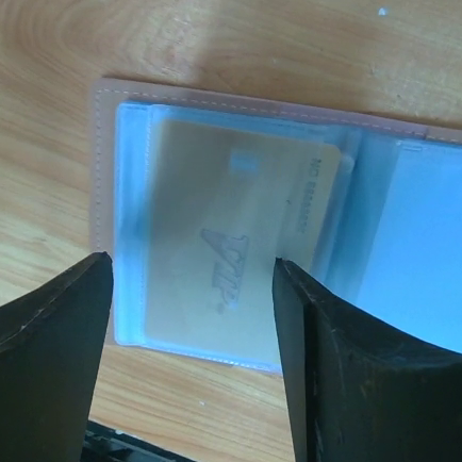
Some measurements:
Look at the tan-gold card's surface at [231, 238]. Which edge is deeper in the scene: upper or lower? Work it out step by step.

Normal (right, down, forward): x=-0.14, y=0.44, z=-0.89
Result: The lower edge.

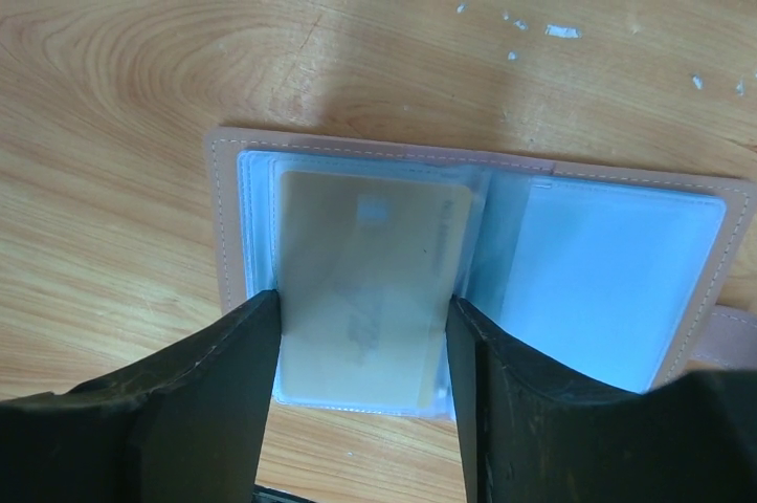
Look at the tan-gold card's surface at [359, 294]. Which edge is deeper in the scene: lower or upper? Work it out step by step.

Normal (right, down, forward): x=-0.03, y=0.46, z=-0.89
Result: The lower edge.

